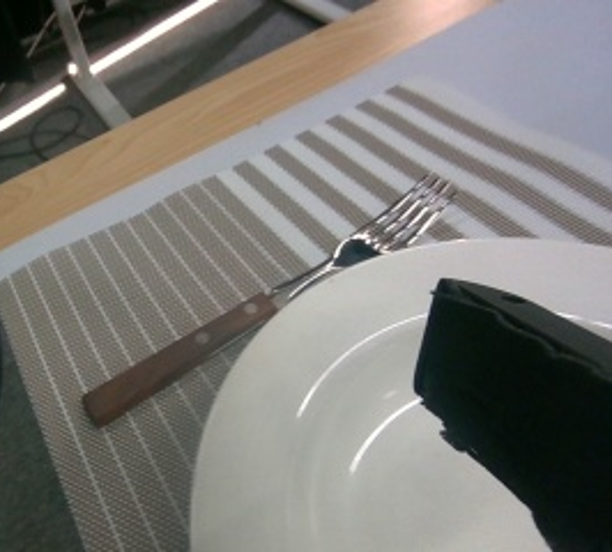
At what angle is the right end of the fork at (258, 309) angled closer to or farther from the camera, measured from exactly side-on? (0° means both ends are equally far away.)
26° farther from the camera.
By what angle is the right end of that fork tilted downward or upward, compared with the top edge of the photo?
31° upward.
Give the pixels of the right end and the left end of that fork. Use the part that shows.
(455, 189) and (86, 413)
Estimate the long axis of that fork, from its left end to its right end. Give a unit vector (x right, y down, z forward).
x=0.74, y=-0.48, z=0.47
